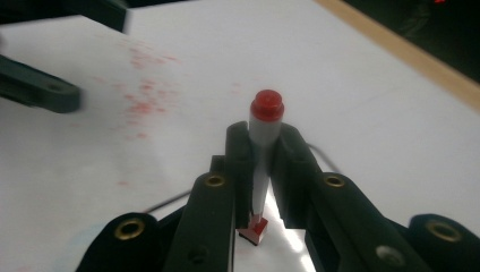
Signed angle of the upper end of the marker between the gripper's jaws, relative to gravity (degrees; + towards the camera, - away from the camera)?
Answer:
-14
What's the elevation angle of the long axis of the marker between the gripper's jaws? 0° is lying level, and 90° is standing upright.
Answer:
72 degrees
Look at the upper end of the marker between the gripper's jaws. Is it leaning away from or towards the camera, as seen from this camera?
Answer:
Towards
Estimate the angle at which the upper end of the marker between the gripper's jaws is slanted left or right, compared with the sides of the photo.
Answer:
5 degrees right
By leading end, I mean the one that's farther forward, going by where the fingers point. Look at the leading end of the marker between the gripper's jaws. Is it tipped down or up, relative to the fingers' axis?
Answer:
Down
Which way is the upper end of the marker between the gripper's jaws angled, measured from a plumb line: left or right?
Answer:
Left
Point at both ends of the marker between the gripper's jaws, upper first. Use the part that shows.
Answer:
(x=268, y=89) and (x=255, y=244)
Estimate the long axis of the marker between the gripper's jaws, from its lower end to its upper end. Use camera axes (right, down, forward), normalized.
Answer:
(0.01, -0.82, -0.58)
